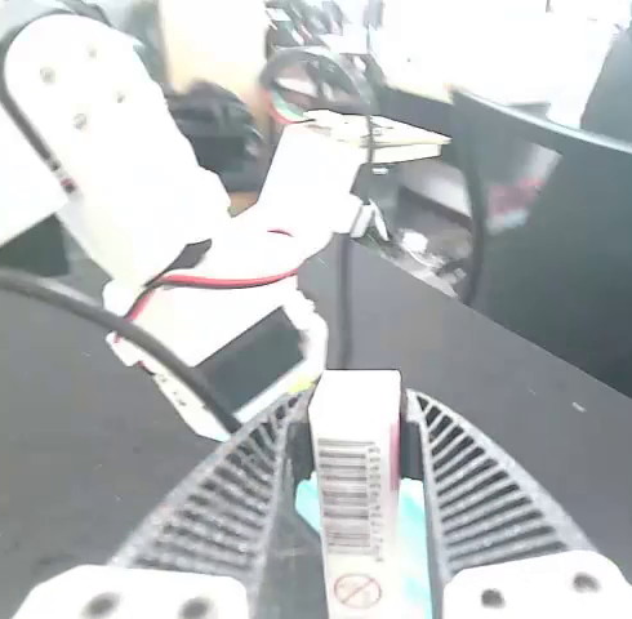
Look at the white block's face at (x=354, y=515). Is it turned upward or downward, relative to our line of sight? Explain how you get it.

Normal (right, down, forward): (-0.14, 0.43, -0.89)
Result: Downward

